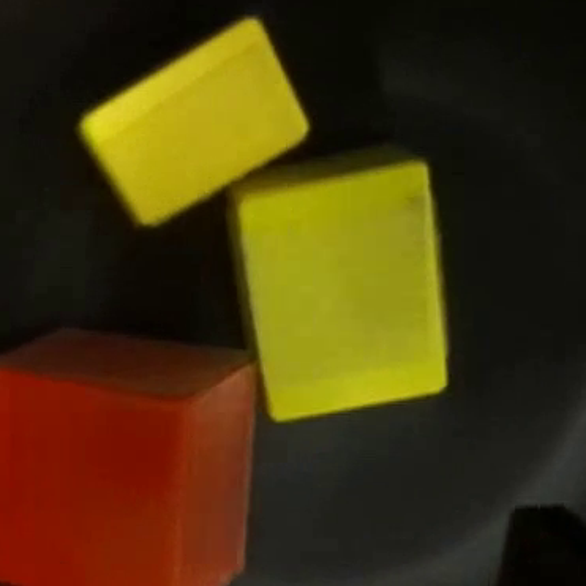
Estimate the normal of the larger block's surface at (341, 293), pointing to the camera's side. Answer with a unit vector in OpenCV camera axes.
[0.12, 0.31, -0.94]
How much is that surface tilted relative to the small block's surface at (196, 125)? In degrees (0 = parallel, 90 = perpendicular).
19°
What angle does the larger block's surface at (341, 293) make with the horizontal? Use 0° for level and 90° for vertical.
2°
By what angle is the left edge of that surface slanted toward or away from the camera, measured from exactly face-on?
9° toward
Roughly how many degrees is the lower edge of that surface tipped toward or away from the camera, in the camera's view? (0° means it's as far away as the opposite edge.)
19° away
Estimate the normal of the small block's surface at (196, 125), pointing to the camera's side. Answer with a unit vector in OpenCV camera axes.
[0.31, 0.53, -0.79]
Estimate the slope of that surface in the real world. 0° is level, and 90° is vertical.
20°
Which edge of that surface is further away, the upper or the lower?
lower
